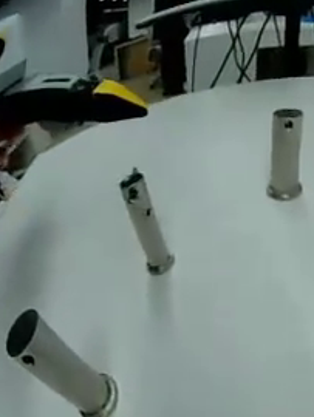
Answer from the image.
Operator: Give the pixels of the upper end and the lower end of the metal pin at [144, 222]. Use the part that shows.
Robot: [128, 172] and [164, 272]
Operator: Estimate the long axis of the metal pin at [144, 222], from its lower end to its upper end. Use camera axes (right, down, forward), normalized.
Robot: [-0.29, -0.80, -0.52]
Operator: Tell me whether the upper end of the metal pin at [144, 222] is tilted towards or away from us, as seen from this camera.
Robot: towards
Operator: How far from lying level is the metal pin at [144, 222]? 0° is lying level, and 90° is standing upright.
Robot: 90 degrees
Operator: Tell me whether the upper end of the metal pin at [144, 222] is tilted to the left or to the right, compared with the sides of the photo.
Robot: left
